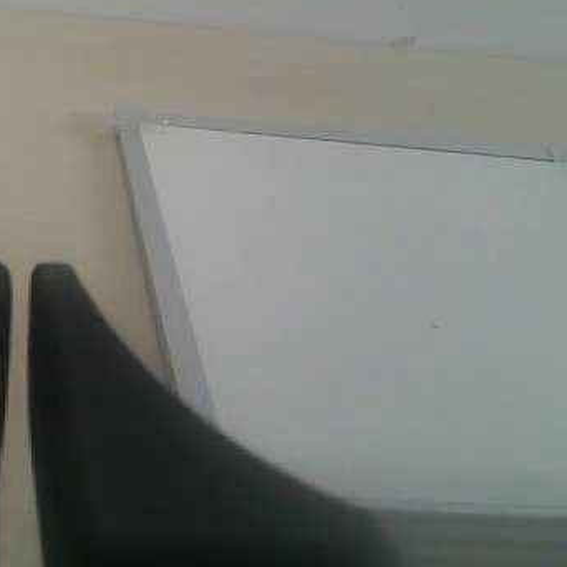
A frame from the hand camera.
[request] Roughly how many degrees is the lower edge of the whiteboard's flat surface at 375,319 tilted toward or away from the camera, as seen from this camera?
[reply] toward the camera by 49 deg
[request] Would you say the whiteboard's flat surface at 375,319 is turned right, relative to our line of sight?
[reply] yes
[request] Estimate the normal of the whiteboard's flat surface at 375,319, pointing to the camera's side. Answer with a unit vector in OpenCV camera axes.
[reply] x=0.26, y=-0.74, z=-0.62
